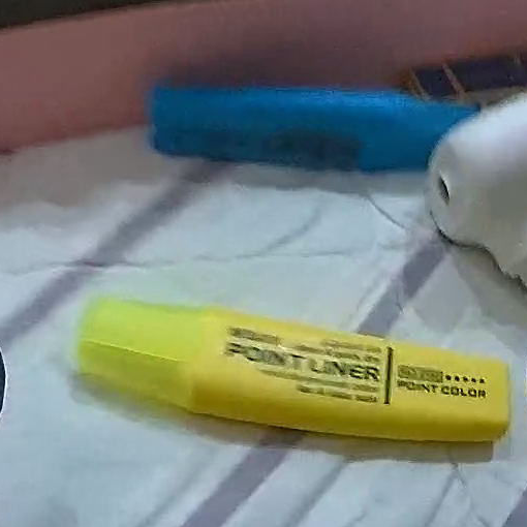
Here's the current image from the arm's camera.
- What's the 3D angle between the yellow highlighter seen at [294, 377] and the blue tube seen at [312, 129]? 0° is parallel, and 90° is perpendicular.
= 9°
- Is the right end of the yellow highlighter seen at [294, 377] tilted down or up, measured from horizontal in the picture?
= down
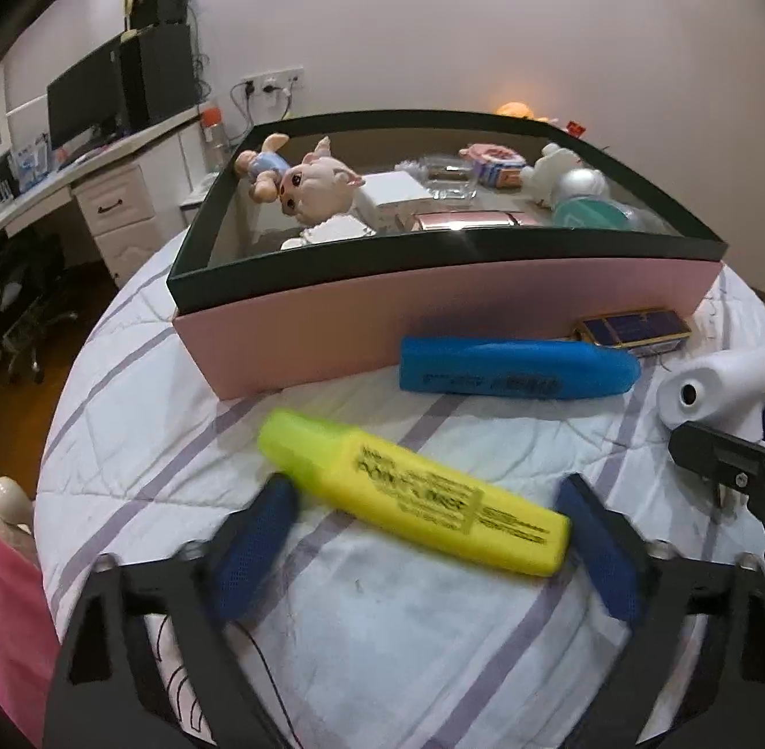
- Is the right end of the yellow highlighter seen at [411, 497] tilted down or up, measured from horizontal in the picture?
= down
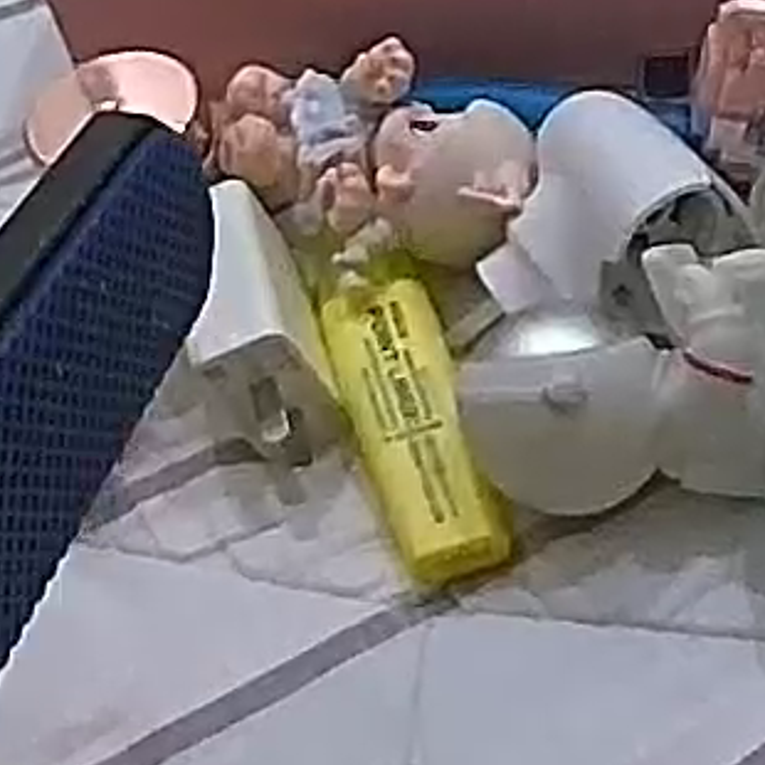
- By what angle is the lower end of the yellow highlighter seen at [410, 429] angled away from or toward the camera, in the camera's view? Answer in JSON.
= {"direction": "toward", "degrees": 38}
